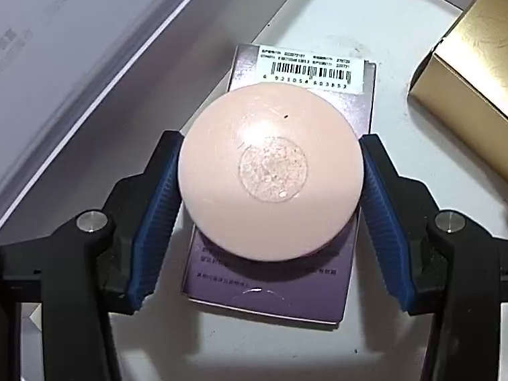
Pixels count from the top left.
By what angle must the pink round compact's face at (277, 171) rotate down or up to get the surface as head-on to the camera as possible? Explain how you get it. Normal (right, down, forward): [-0.02, -0.23, -0.97]
Result: Turn it down by 16°
